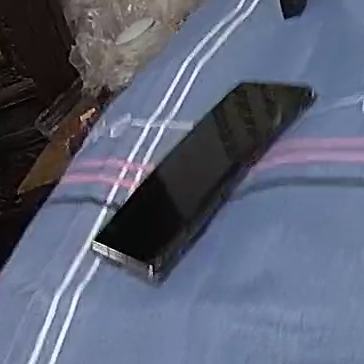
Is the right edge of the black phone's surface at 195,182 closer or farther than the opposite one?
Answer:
Closer
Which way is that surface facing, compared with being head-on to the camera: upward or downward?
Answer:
Upward
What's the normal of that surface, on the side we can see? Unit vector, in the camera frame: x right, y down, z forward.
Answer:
[-0.45, -0.73, -0.51]
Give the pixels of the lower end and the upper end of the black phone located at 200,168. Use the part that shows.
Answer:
114,272 and 296,71
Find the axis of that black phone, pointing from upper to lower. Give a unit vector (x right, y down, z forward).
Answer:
[-0.66, 0.66, -0.37]
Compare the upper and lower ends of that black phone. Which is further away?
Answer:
The upper end
